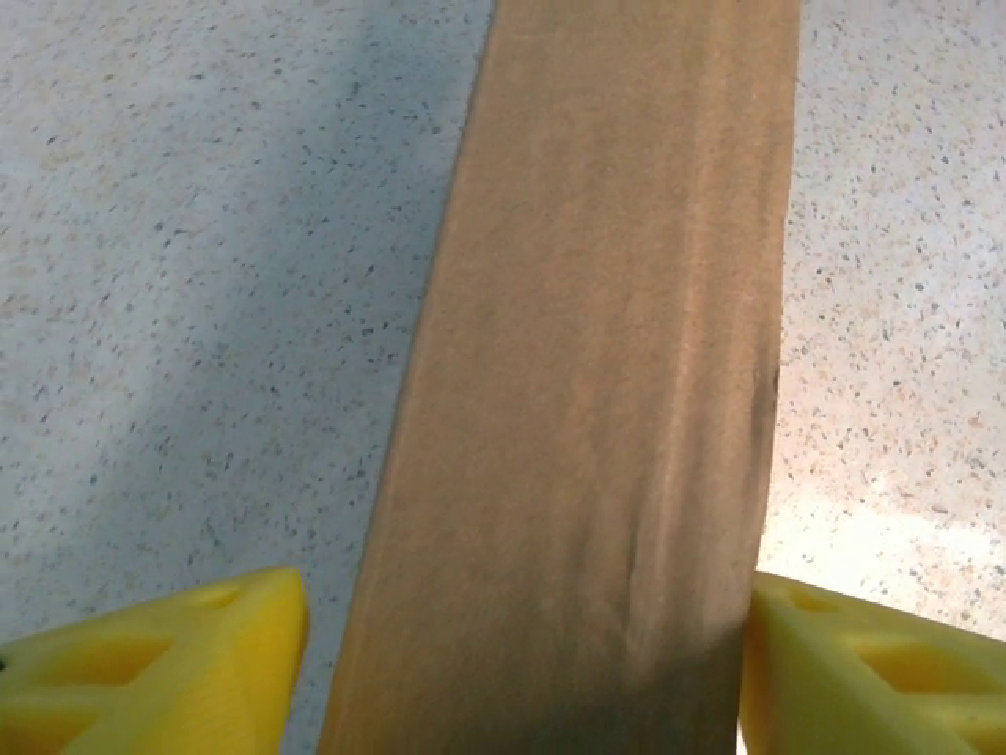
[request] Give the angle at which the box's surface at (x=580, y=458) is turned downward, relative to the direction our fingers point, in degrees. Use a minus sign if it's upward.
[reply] -42
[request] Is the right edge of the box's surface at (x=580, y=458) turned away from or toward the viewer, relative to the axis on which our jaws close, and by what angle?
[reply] Away by 1 deg.
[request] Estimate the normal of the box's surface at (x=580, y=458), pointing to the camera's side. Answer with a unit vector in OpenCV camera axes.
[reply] x=-0.01, y=-0.26, z=-0.97
